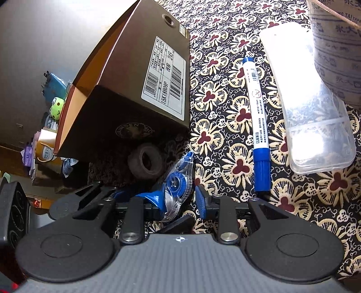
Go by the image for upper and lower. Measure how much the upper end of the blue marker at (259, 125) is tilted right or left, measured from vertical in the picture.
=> Left by 6°
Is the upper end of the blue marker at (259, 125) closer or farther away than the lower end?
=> Farther away
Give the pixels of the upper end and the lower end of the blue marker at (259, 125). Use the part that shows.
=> (247, 57) and (262, 194)
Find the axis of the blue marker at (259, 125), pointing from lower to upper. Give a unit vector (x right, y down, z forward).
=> [0.05, -0.97, 0.25]
